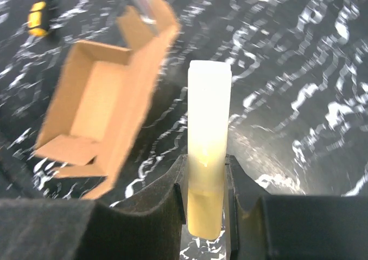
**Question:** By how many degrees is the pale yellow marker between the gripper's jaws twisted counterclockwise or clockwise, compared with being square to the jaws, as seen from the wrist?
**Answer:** Clockwise by 4°.

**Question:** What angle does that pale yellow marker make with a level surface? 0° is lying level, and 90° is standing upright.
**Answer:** 29°.

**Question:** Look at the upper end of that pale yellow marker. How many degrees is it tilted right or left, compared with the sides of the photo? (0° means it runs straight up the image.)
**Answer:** Right by 2°.

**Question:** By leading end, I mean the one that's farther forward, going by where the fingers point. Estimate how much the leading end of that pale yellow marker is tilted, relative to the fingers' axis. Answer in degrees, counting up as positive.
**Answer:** 58

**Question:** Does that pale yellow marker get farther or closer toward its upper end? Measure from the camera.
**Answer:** Closer.

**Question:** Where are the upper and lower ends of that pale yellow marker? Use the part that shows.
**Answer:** (210, 60) and (202, 239)

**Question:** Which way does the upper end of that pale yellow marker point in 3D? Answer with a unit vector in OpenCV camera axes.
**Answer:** x=0.01, y=-0.95, z=-0.31

